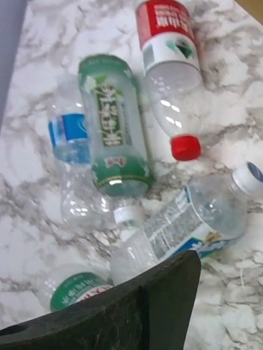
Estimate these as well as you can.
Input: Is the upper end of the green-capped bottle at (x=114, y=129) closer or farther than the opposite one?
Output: Farther
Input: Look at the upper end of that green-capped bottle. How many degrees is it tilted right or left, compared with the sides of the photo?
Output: Left by 10 degrees
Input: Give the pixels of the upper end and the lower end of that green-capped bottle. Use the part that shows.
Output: (x=101, y=54) and (x=126, y=198)
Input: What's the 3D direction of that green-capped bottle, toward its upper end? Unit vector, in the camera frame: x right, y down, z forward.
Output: (-0.14, -0.89, 0.43)
